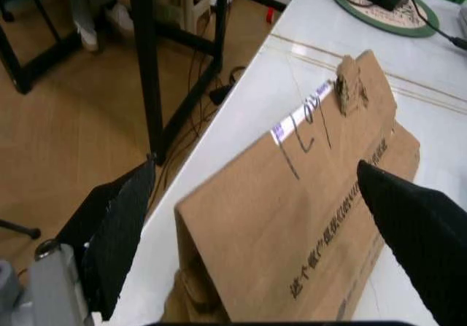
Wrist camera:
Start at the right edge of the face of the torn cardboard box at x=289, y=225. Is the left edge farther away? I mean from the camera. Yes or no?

no

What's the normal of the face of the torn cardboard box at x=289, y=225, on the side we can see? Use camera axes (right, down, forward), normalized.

x=0.48, y=-0.25, z=-0.84

